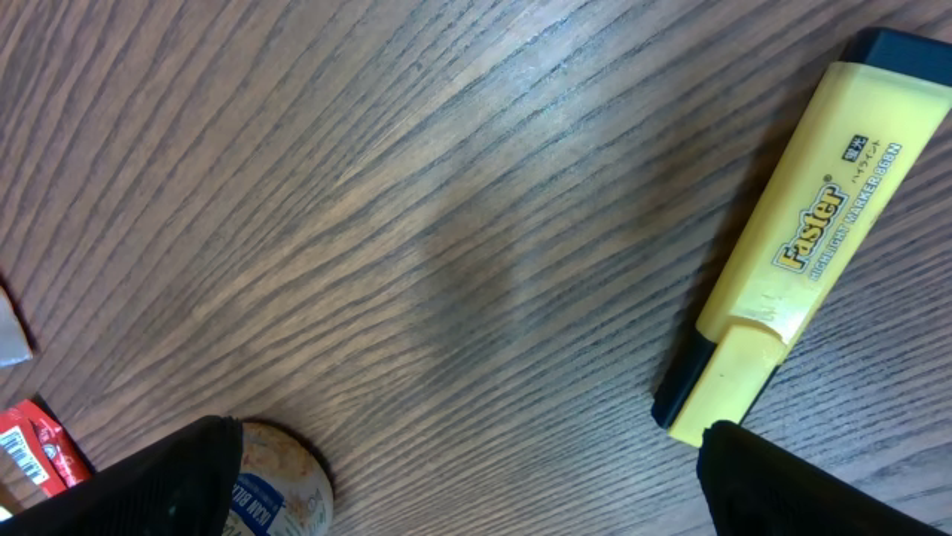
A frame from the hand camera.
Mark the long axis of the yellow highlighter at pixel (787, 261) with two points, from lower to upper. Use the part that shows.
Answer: (682, 442) and (920, 34)
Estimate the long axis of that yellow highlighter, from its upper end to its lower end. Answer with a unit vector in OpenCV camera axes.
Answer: x=-0.27, y=0.88, z=0.38
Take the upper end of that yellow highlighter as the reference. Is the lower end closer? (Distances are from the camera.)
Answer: no
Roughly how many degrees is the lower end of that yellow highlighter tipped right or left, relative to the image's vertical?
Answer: left by 30 degrees
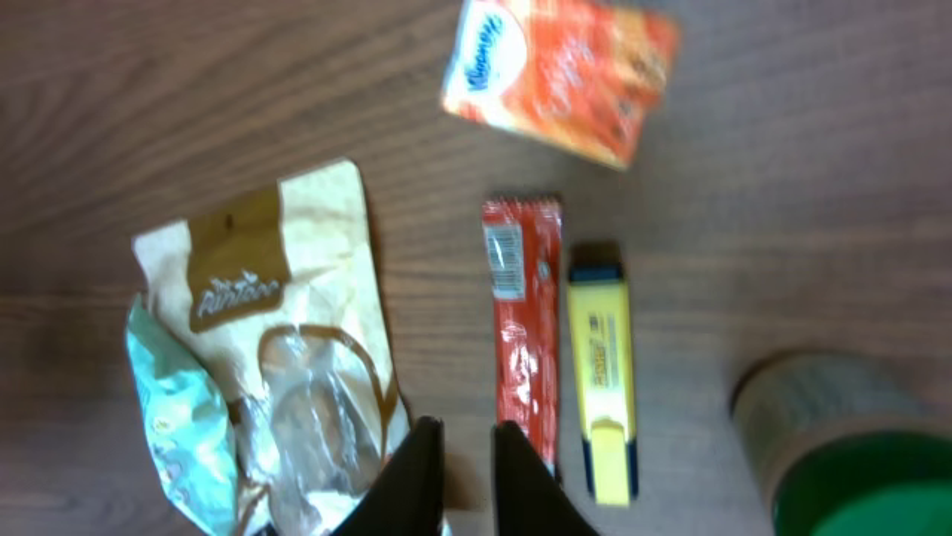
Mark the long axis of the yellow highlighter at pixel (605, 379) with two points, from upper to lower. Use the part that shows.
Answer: (595, 265) and (615, 505)
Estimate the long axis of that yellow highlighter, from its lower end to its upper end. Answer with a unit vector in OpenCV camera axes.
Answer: x=-0.14, y=-0.96, z=-0.22
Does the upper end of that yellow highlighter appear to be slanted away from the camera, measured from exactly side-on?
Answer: no
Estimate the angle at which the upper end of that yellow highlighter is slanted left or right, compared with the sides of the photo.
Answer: left by 5 degrees
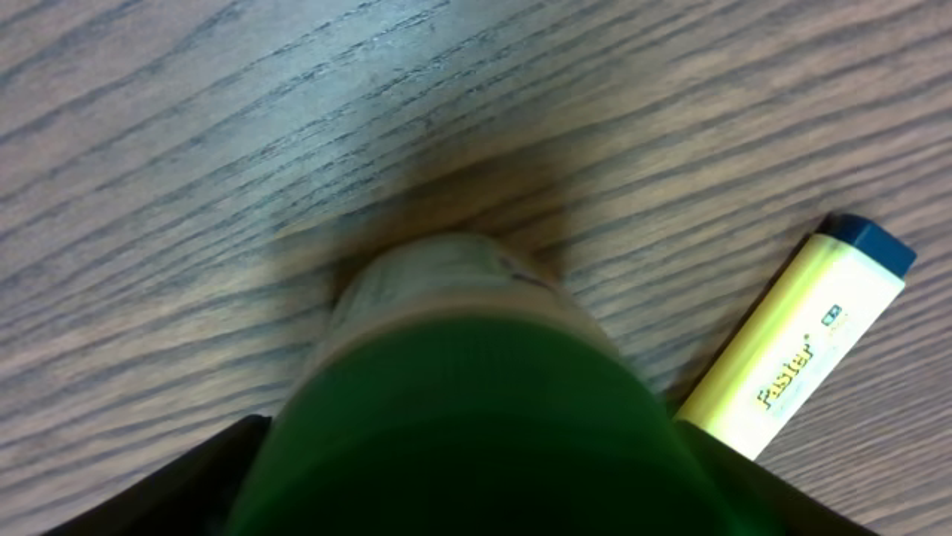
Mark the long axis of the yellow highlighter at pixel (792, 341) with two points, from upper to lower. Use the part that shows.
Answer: (882, 226) and (711, 445)
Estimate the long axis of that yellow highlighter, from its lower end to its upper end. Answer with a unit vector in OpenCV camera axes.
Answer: x=0.51, y=-0.84, z=-0.20
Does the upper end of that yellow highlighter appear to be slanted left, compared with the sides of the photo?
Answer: no
